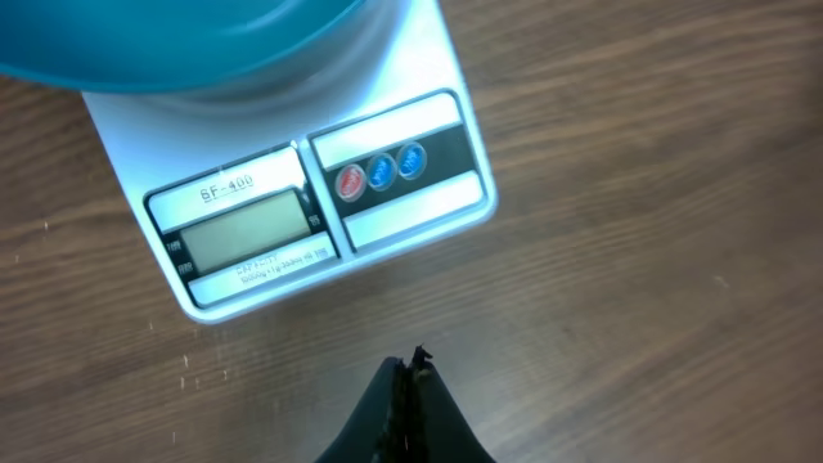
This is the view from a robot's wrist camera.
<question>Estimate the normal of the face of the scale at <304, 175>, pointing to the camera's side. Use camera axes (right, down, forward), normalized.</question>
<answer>x=0.16, y=0.17, z=-0.97</answer>
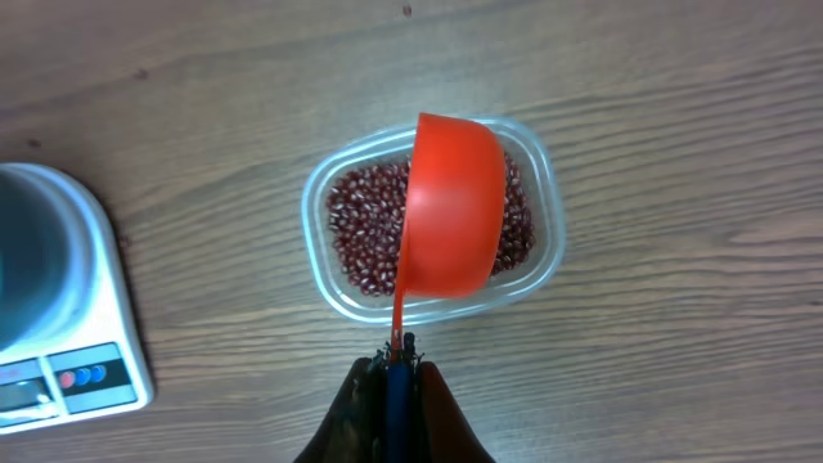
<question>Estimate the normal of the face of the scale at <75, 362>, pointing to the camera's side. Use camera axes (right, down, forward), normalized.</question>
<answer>x=-0.06, y=0.15, z=-0.99</answer>
